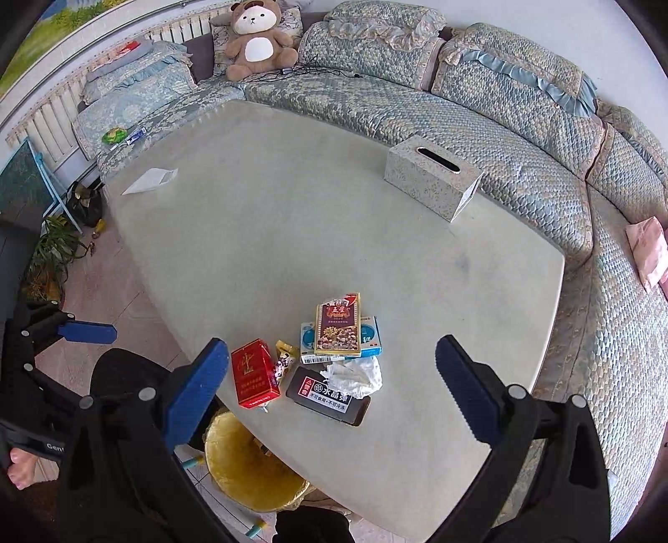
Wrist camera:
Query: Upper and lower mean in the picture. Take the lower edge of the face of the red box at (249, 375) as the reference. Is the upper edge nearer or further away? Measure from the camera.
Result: further away
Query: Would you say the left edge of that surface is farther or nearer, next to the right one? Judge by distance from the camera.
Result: farther
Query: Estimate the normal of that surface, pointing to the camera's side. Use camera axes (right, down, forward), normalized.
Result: [-0.34, -0.63, -0.70]
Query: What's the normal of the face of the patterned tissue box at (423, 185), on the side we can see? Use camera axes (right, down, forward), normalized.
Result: [-0.71, 0.60, -0.37]
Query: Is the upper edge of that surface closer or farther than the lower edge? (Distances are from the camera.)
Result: closer
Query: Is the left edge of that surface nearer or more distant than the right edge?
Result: more distant
